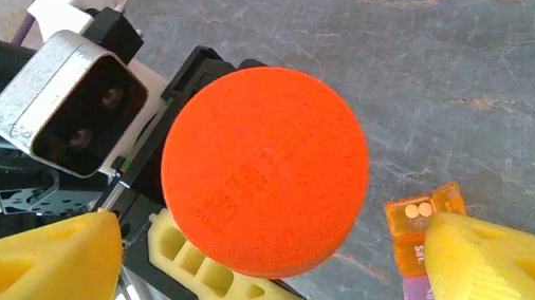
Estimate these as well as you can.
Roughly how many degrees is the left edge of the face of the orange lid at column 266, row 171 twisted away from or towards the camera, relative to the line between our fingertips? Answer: 2° away
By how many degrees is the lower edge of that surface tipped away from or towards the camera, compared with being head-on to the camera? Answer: 11° towards
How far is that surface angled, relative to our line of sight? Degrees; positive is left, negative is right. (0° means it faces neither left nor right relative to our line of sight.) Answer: 3
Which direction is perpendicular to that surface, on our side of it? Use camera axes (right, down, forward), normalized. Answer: (-0.05, -0.24, -0.97)
